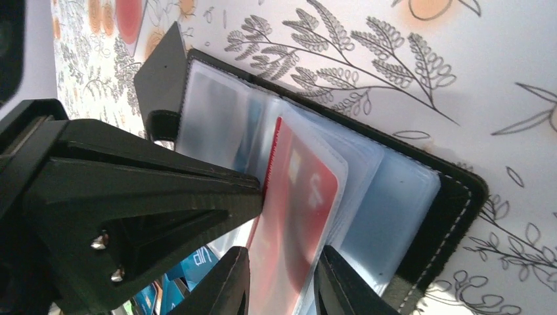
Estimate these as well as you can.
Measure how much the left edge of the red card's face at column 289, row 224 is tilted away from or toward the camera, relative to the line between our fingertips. away from the camera by 48 degrees
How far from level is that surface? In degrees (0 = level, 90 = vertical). 9 degrees
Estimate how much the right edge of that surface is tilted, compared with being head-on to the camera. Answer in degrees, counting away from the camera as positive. -49
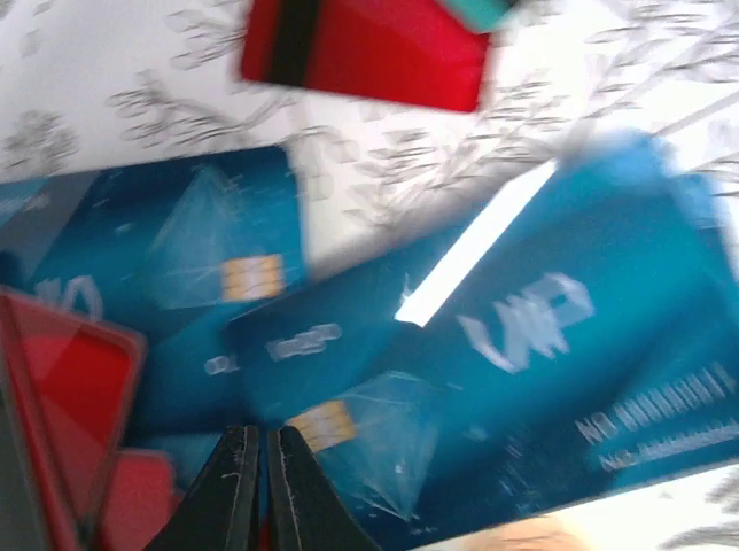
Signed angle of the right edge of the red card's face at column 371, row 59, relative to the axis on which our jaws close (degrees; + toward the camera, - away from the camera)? 8
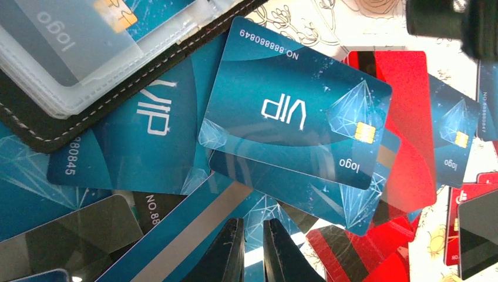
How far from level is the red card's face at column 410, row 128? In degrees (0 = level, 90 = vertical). 2 degrees
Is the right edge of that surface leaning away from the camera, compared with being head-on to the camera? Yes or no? yes
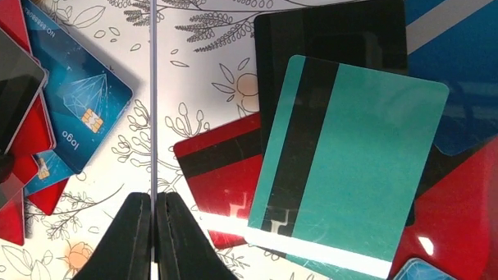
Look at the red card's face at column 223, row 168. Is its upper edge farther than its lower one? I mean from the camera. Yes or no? no
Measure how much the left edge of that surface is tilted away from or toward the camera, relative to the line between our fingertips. away from the camera by 22 degrees
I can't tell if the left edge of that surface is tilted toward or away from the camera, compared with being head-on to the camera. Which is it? away from the camera
